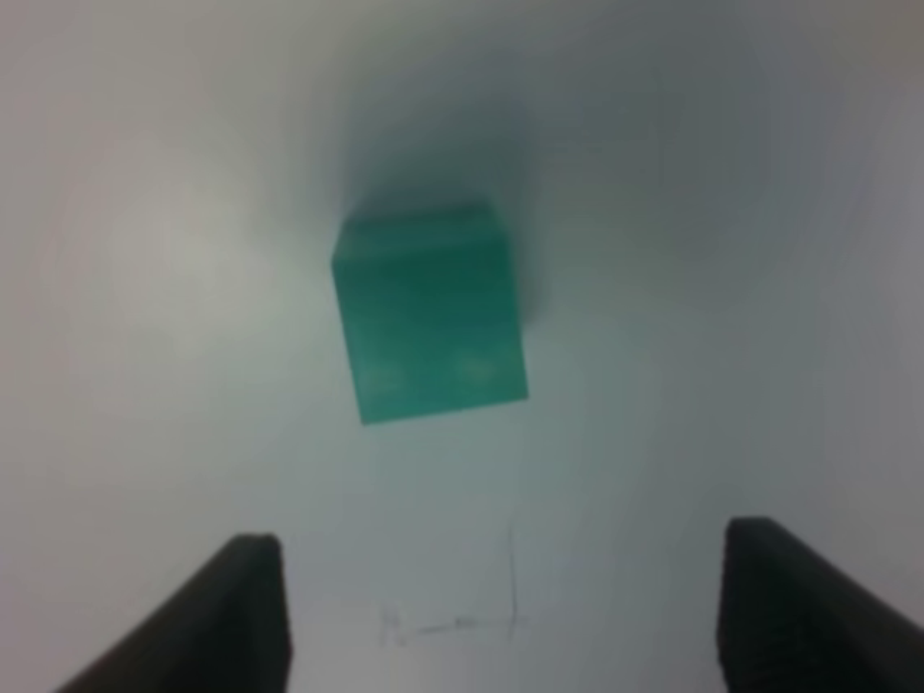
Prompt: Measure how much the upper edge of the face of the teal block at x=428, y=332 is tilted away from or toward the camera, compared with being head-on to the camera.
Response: 15 degrees toward the camera

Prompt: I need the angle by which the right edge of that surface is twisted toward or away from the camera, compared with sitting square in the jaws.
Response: 3 degrees away from the camera

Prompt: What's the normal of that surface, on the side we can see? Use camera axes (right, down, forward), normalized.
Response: (0.08, 0.27, -0.96)

